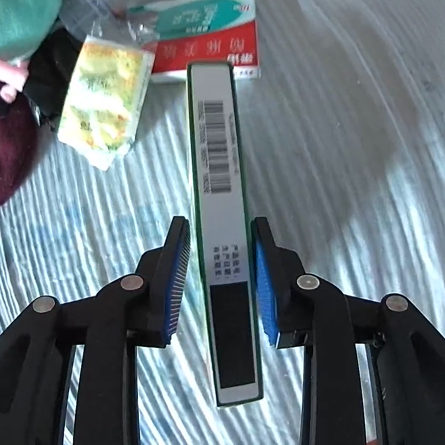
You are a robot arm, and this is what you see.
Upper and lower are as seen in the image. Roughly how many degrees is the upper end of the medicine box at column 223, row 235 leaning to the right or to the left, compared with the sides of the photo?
5 deg left
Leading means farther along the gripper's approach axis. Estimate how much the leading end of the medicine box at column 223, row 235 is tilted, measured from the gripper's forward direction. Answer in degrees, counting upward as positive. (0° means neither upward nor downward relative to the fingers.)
59
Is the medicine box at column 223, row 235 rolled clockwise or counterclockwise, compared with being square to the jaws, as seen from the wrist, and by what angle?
5 deg CCW
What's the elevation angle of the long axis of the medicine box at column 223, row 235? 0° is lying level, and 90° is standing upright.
1 deg
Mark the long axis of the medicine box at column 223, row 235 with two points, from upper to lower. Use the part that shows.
column 209, row 61 and column 237, row 406
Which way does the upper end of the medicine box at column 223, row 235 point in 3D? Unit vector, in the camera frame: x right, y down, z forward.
(-0.08, -1.00, 0.03)
